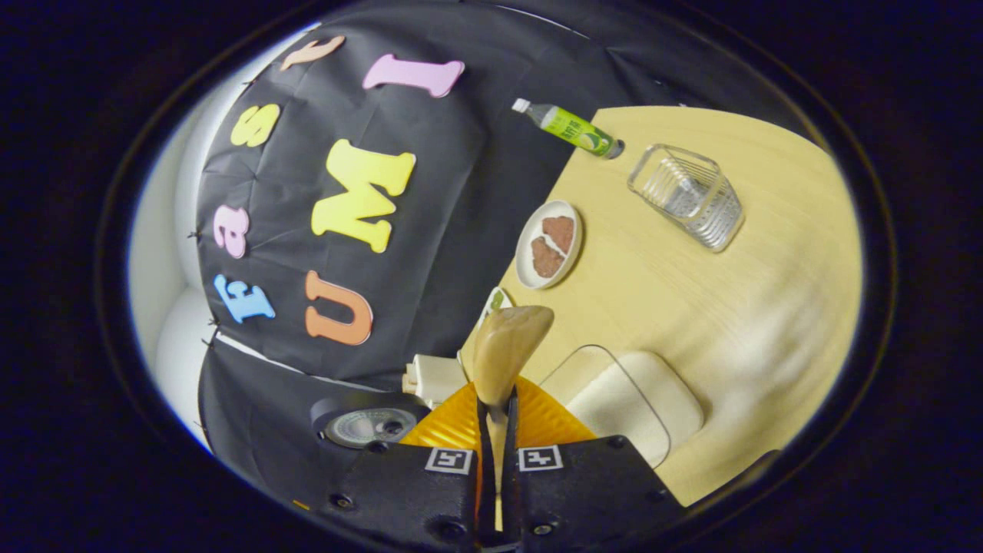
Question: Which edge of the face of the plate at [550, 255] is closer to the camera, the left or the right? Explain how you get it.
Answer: Normal (right, down, forward): (-0.89, -0.23, -0.39)
Result: the right edge

